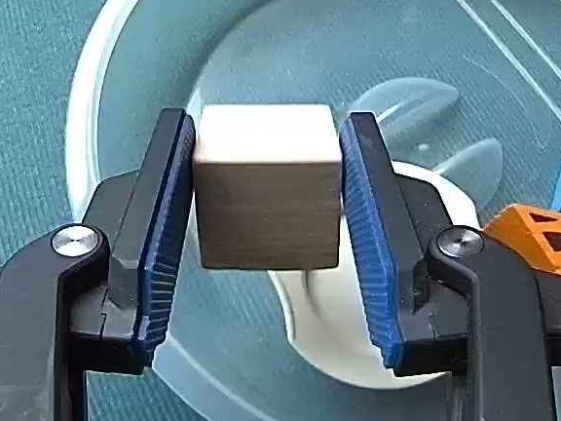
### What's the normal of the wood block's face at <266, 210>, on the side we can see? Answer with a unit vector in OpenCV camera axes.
(0.00, 0.60, -0.80)

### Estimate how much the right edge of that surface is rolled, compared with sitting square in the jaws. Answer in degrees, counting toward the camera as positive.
2

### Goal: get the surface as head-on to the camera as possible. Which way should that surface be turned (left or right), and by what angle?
Turn it right by 1 deg

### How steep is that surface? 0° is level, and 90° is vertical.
58 deg

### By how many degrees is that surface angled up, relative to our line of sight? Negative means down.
-37

